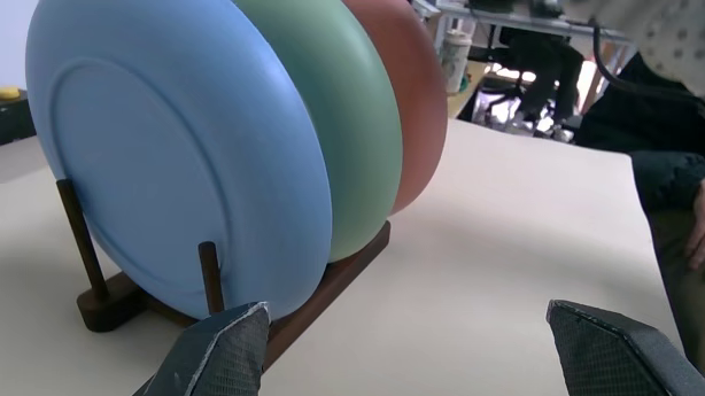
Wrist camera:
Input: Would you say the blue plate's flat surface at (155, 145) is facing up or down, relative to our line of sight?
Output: Down
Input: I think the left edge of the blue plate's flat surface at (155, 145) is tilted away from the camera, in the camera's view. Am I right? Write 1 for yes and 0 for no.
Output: 1
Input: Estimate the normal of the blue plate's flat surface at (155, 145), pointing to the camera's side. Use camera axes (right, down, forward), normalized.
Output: [-0.46, 0.40, -0.79]
